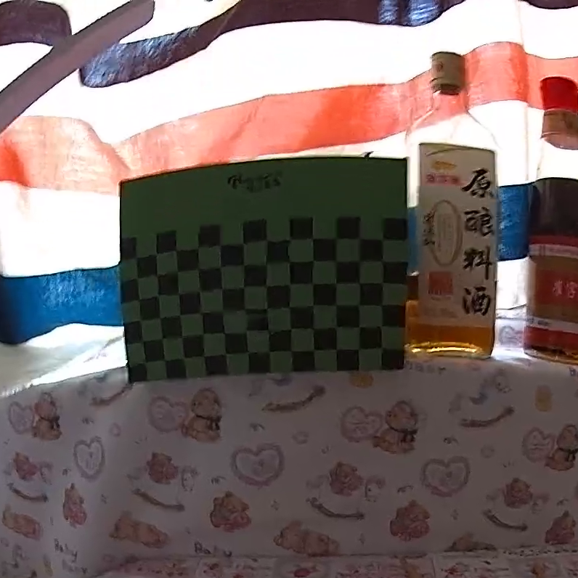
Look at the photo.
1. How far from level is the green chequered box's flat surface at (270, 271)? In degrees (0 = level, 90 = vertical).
86°
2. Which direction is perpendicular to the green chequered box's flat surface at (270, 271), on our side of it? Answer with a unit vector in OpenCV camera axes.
(-0.07, 0.03, -1.00)
